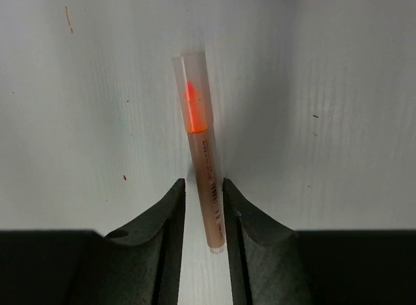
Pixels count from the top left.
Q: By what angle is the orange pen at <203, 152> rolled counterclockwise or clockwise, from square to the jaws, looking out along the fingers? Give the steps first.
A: Ends: upper <186, 52>; lower <220, 252>
Axis, lower to upper (right, down, forward): (-0.15, -0.94, -0.29)
Fingers: (-0.01, -0.77, 0.64)
Result: 10° counterclockwise.
